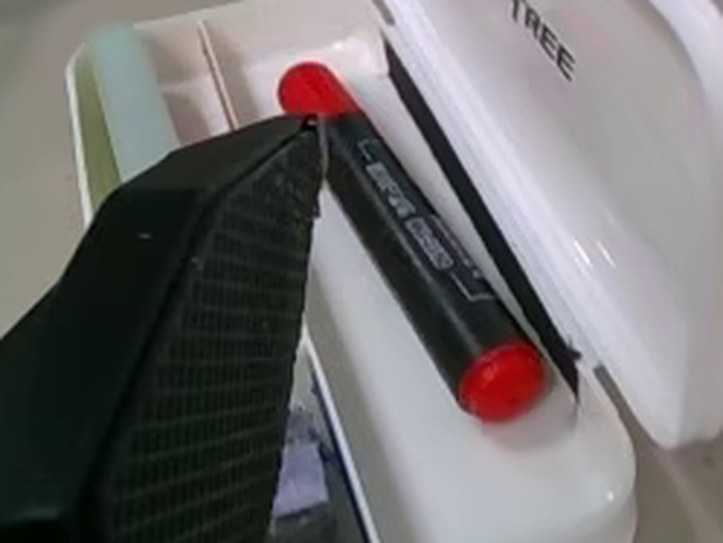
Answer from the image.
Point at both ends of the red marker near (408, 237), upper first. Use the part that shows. (303, 62) and (516, 416)
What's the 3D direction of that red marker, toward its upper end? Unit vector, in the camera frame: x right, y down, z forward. [-0.34, -0.63, 0.70]
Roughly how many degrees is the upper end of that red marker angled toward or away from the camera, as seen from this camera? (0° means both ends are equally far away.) 46 degrees away from the camera
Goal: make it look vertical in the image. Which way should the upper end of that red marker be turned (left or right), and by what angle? turn it 31 degrees right
